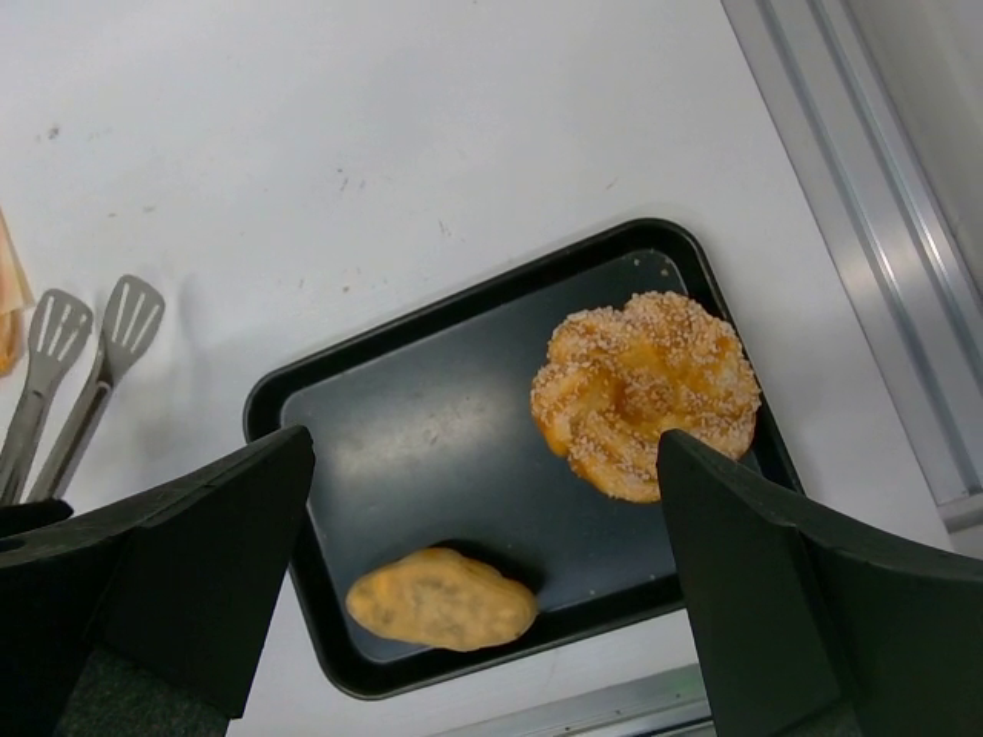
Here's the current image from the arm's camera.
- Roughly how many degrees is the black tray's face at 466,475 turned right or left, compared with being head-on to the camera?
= 15 deg left
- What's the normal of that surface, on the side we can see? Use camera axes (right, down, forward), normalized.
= [-0.21, -0.03, -0.98]
